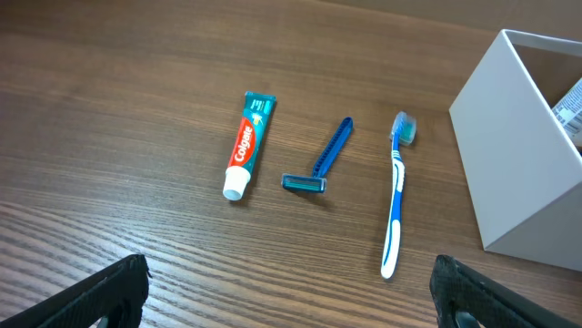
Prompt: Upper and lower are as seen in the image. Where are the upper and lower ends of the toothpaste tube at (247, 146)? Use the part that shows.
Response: (263, 92) and (231, 200)

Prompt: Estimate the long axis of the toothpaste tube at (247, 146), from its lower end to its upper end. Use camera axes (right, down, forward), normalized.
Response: [0.11, -0.73, 0.68]

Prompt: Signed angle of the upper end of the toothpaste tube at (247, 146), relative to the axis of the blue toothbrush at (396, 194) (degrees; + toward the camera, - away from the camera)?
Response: -5

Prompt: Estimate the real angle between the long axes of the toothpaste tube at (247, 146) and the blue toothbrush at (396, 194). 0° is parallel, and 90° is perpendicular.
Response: 11 degrees

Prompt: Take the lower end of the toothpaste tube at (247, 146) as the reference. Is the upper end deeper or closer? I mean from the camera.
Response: Deeper

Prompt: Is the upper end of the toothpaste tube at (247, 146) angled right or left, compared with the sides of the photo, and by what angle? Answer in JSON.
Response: {"direction": "right", "degrees": 17}

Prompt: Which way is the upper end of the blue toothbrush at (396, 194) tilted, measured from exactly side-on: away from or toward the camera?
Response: Away

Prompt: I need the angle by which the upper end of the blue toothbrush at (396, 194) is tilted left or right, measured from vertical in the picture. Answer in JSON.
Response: {"direction": "right", "degrees": 4}

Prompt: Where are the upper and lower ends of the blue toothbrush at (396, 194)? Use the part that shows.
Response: (402, 112) and (389, 279)

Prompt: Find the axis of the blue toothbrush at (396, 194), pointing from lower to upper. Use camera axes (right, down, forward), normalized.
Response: [0.29, -0.71, 0.64]

